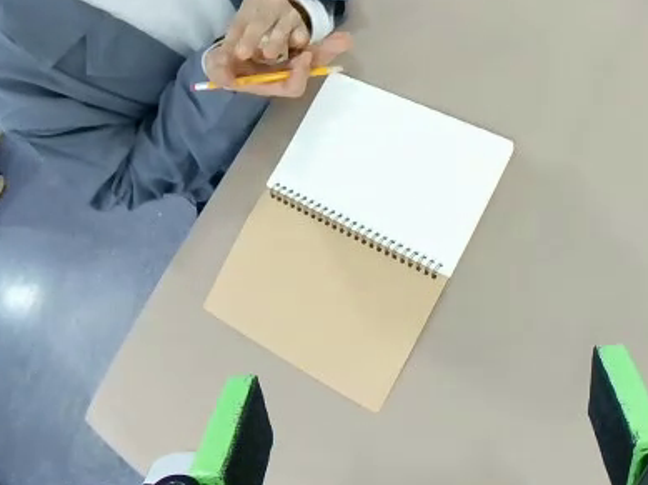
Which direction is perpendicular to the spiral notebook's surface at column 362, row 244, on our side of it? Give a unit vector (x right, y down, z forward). x=-0.31, y=-0.18, z=-0.93
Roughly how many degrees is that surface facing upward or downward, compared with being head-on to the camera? Up by 11 degrees.
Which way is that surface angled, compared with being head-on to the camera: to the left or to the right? Left.
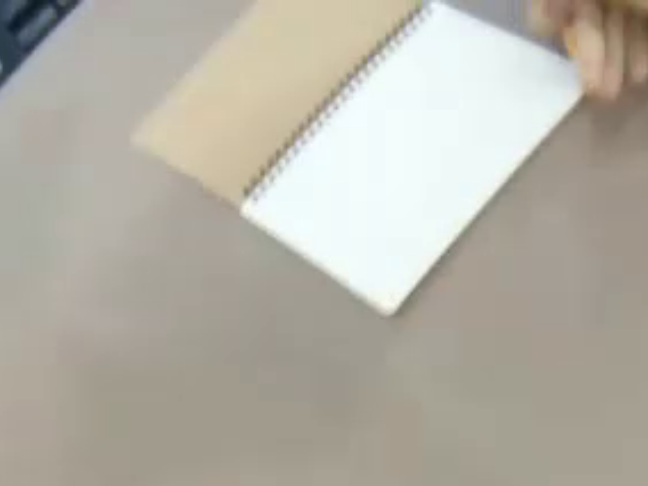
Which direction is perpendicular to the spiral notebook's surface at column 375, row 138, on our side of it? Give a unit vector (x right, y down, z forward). x=-0.36, y=-0.45, z=-0.81
